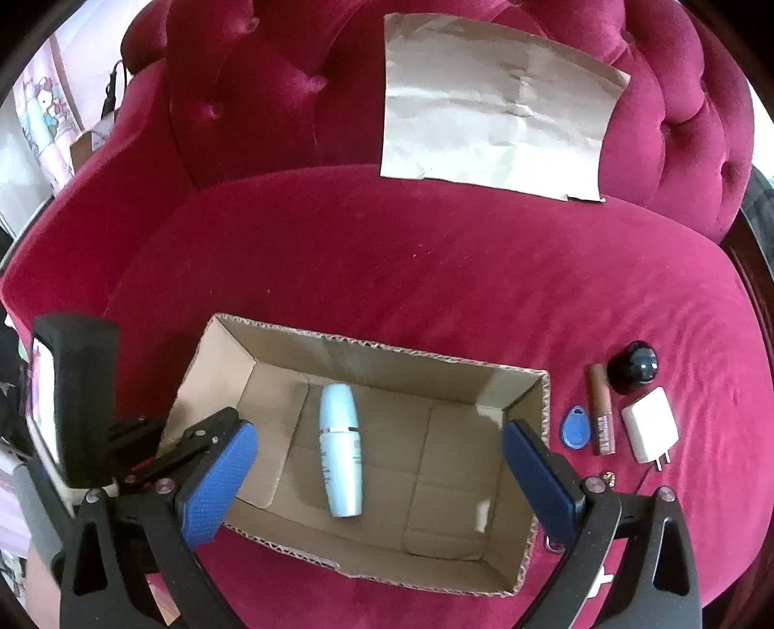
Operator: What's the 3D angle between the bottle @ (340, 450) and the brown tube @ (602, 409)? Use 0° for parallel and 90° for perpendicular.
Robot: 11 deg.
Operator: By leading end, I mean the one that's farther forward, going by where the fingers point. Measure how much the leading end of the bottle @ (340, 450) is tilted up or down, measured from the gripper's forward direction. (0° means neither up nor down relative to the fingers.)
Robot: Up by 50 deg.
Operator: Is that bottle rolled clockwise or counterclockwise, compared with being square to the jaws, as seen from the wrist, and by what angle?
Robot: Counterclockwise by 7 deg.
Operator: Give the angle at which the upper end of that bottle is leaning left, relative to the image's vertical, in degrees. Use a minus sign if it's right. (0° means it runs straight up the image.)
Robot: 4
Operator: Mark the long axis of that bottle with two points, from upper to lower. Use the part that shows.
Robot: (336, 383) and (345, 517)
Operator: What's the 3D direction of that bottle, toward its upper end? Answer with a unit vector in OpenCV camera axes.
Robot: x=-0.10, y=-0.87, z=0.49
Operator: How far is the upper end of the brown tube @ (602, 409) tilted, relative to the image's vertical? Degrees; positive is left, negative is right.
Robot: 7
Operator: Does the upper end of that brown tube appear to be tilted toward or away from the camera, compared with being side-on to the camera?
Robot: Away.
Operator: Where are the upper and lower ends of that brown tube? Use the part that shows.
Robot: (595, 364) and (605, 454)
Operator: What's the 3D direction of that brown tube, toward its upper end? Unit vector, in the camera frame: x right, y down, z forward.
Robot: x=0.08, y=-0.85, z=0.52
